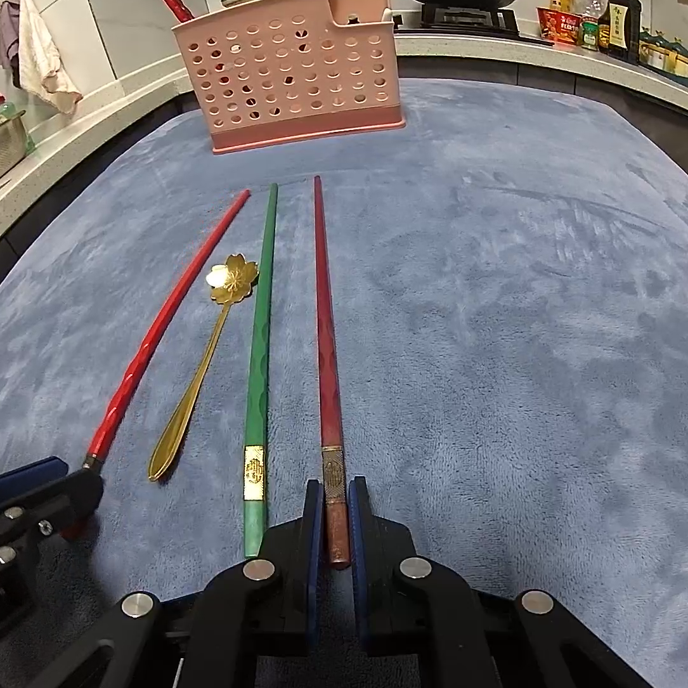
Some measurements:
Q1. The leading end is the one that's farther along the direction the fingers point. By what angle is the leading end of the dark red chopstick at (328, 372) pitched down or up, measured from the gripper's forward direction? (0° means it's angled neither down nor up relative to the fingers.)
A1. 41° up.

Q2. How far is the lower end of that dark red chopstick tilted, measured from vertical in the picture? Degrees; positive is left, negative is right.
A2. -3

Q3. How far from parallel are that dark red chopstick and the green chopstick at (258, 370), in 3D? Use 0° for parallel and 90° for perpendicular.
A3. 1°.

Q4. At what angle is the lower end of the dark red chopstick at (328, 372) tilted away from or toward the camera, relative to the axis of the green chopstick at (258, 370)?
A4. 0°.

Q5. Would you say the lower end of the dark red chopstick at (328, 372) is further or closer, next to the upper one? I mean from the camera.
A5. Closer.

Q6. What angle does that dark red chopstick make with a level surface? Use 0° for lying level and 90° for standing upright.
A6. 1°.

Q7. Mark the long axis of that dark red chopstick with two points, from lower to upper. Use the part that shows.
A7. (340, 569) and (317, 176)

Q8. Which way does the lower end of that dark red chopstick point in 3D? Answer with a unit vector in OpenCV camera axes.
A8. x=0.07, y=0.75, z=-0.66

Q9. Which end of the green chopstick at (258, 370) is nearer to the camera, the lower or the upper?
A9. Lower.

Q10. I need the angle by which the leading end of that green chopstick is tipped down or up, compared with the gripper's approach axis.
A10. 41° up.

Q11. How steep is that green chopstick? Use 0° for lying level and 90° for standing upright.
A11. 1°.

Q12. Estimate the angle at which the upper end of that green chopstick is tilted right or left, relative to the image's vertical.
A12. 3° right.

